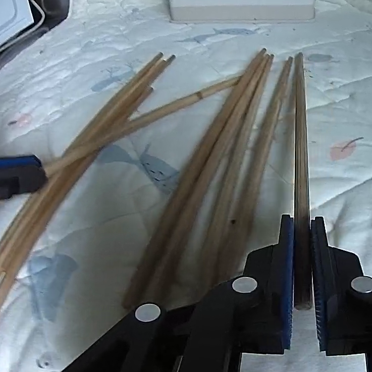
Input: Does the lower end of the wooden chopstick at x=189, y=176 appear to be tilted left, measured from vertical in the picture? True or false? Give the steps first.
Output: Ends: lower x=127, y=309; upper x=263, y=48
Result: True
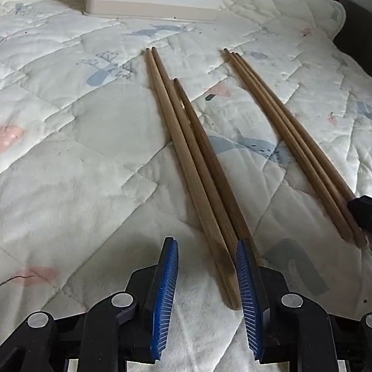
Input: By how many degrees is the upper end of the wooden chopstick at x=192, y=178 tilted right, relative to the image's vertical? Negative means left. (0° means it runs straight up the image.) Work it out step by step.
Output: Ends: upper x=147, y=48; lower x=240, y=307
Result: -20
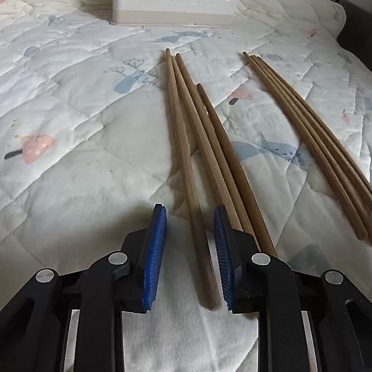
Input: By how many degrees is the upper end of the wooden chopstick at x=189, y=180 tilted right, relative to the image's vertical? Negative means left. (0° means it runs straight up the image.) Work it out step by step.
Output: Ends: upper x=165, y=49; lower x=213, y=309
Result: -10
